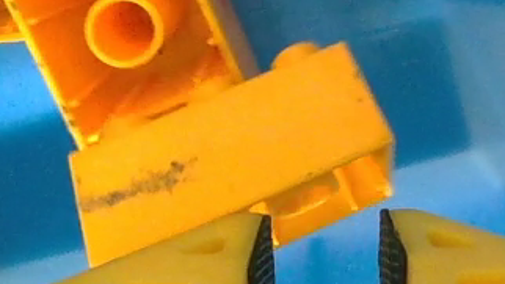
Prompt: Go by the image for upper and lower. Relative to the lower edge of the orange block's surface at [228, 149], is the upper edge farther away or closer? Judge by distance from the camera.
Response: Farther away

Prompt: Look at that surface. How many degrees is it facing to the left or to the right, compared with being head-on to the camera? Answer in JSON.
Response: {"direction": "left", "degrees": 19}

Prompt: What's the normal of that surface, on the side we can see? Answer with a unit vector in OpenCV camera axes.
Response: [-0.28, -0.29, -0.91]

